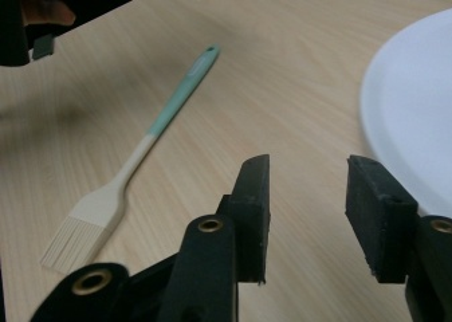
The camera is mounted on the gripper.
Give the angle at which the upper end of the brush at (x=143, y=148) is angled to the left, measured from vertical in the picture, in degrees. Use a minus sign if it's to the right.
-35
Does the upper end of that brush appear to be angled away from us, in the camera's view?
yes
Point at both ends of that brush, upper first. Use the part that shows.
(x=216, y=46) and (x=57, y=270)
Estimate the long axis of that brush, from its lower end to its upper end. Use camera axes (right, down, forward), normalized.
[0.43, -0.81, 0.40]
